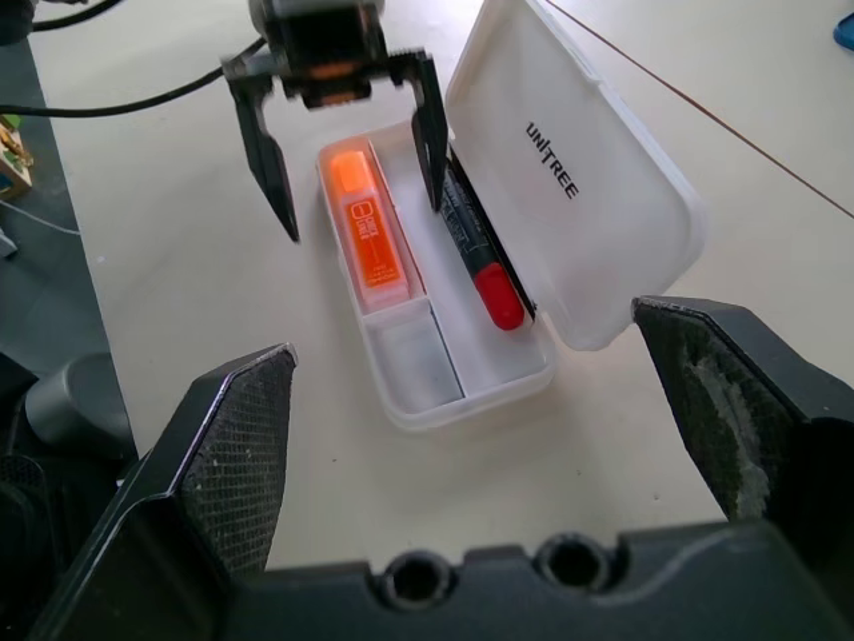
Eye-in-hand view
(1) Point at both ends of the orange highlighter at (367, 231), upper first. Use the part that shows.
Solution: (347, 150) and (387, 308)
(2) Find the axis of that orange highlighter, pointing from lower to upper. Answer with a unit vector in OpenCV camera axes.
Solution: [-0.25, -0.85, 0.46]
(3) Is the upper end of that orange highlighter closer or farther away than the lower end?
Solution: farther away
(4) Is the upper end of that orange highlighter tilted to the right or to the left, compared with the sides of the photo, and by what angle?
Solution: left by 14°
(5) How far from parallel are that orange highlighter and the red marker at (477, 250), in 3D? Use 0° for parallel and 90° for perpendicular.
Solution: 4°
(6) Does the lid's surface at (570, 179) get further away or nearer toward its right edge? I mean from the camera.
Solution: nearer
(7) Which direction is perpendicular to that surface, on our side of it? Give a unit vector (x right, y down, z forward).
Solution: [-0.86, 0.00, -0.51]
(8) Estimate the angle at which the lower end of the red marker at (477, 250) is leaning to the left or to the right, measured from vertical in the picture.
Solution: right by 25°
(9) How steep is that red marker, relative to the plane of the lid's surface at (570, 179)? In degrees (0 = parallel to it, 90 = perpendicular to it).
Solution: 2°
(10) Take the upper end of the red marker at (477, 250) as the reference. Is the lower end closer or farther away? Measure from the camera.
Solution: closer
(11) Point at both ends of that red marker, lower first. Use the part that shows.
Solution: (513, 329) and (439, 170)
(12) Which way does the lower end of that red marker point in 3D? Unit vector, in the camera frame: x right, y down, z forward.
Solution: [0.31, 0.84, -0.45]
